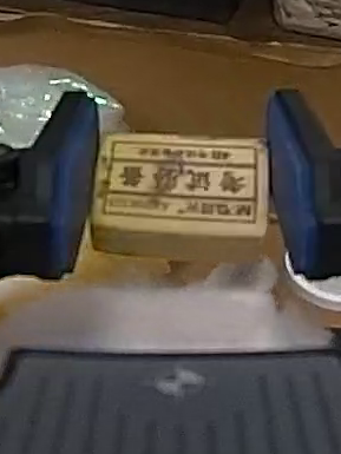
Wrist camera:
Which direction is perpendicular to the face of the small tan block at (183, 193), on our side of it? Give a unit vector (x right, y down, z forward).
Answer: [-0.04, -0.60, -0.80]
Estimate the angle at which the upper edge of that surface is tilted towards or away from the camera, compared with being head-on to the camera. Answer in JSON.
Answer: {"direction": "away", "degrees": 39}
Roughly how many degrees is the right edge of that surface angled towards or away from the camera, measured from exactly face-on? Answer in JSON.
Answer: {"direction": "towards", "degrees": 2}
